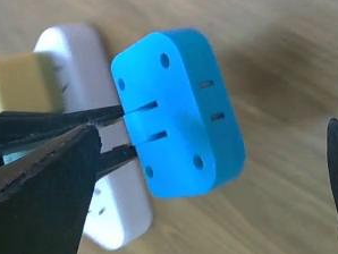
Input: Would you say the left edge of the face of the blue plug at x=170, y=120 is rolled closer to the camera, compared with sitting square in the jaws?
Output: No.
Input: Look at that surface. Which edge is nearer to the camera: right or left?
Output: Right.
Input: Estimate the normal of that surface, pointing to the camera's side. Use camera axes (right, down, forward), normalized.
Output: x=-0.78, y=0.28, z=-0.57
